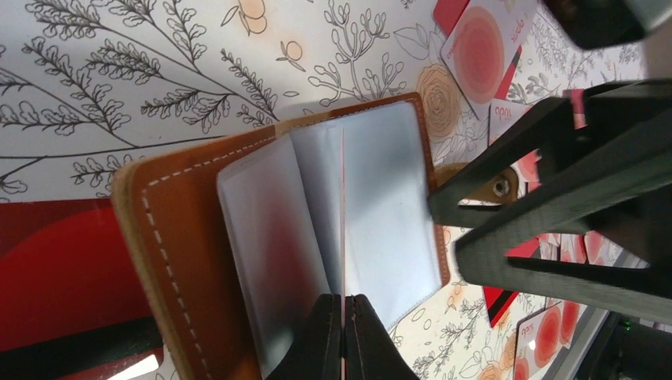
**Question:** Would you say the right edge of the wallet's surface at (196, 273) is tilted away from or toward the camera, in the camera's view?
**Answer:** away from the camera

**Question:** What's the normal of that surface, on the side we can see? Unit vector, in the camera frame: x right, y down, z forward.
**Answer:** (0.76, -0.07, -0.64)

